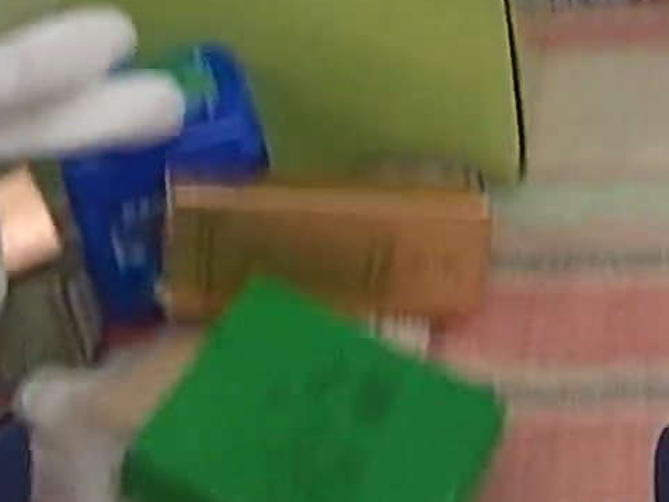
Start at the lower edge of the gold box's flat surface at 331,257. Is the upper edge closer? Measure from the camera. yep
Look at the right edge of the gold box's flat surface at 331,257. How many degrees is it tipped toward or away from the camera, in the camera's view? away by 5 degrees
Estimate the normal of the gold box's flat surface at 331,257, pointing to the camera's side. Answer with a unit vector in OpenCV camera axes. (0.08, 0.32, -0.94)
